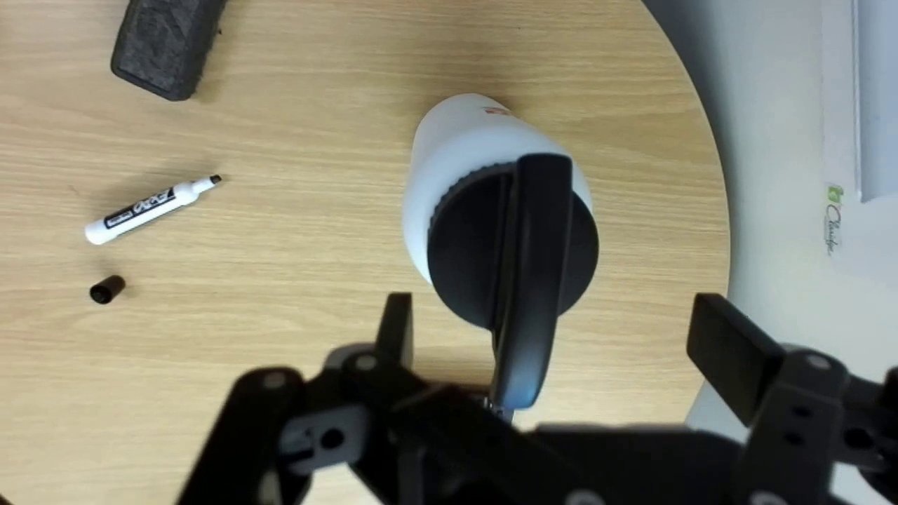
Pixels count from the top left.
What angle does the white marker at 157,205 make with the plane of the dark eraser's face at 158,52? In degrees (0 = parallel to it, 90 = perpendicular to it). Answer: 2°
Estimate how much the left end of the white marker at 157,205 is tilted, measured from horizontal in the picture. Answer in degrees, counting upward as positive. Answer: -25
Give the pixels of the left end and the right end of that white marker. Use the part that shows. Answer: 87,237 and 220,177
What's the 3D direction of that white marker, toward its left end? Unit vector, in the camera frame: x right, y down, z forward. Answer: (-0.91, 0.40, 0.05)
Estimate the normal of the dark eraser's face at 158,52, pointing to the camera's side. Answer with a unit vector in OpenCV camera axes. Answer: (0.07, 0.36, -0.93)
